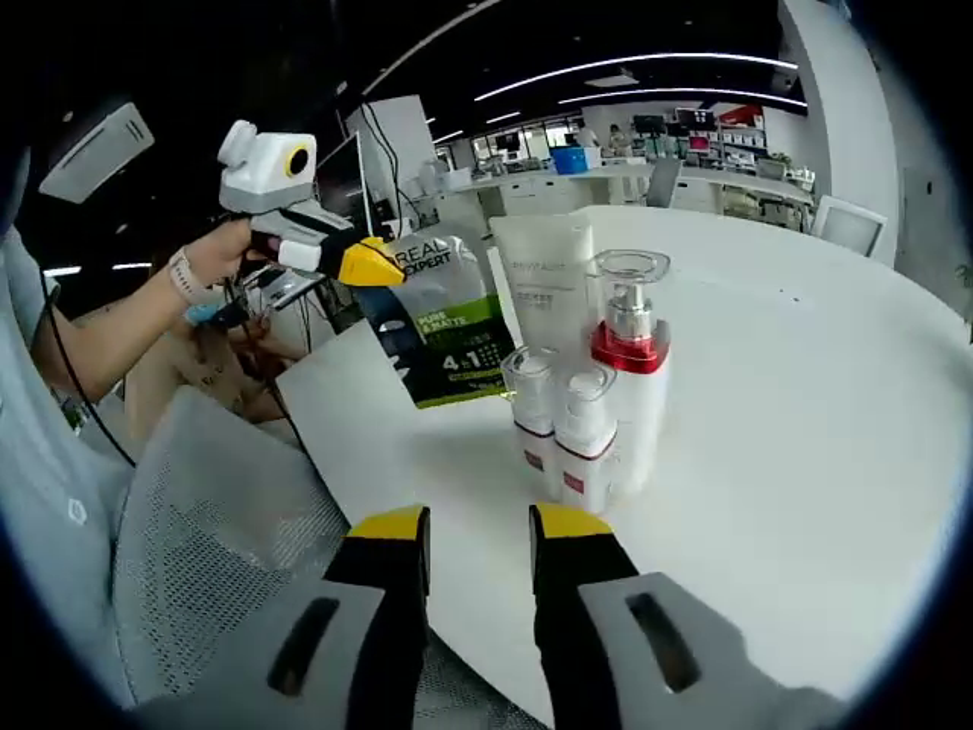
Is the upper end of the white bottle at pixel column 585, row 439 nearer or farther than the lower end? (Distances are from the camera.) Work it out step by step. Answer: Ends: upper column 582, row 364; lower column 585, row 513
Axis, lower to upper (right, down, forward): (-0.21, -0.86, -0.47)
Result: Nearer.
